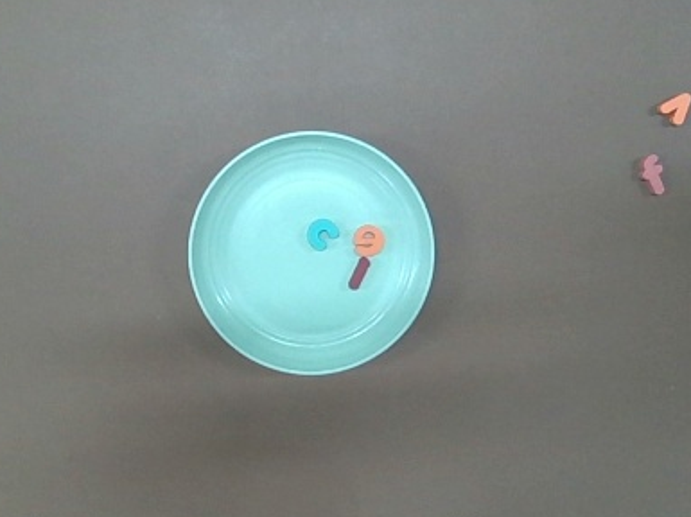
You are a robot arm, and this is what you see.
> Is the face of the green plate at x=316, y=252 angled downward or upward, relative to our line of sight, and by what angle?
Down by 6 degrees.
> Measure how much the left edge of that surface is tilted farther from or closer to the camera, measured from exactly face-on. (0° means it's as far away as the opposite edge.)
Closer by 1 degree.
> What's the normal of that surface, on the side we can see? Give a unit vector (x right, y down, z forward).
[0.06, 0.12, -0.99]
